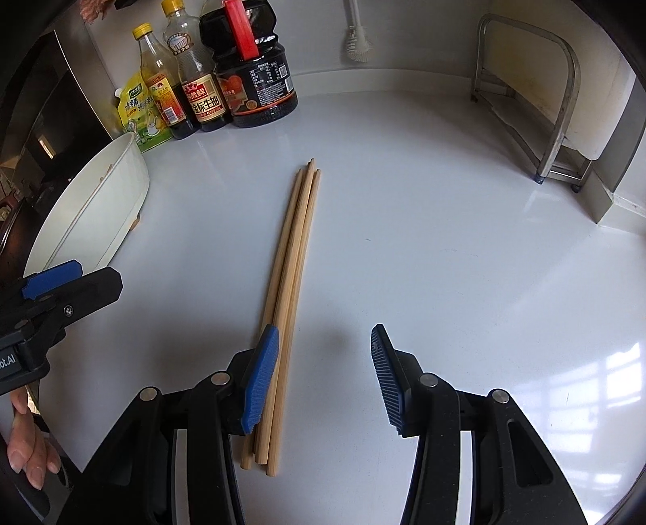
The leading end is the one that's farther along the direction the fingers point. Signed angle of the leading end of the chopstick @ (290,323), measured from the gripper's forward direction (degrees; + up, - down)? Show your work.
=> Ends: upper (318,169); lower (271,476)
Axis, lower to upper (right, down, forward): [0.10, -0.85, 0.51]
Fingers: [0.00, -0.21, 0.98]
Result: 47
